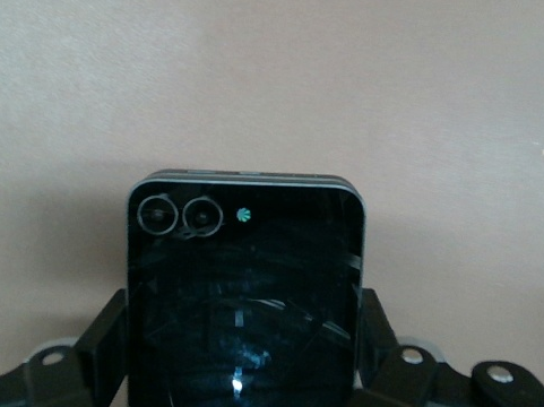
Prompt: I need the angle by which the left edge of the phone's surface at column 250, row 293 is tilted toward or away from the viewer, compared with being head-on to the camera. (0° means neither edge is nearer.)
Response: toward the viewer by 1°

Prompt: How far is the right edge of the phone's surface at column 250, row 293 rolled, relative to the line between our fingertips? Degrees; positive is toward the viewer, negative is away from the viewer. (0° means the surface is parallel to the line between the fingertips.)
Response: -4

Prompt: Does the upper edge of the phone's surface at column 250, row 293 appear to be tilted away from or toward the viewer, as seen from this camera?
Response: toward the viewer

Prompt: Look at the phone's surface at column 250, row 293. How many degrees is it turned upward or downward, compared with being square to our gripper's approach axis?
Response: upward by 1°

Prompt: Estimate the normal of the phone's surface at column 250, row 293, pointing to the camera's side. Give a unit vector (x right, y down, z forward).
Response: [0.06, 0.20, -0.98]

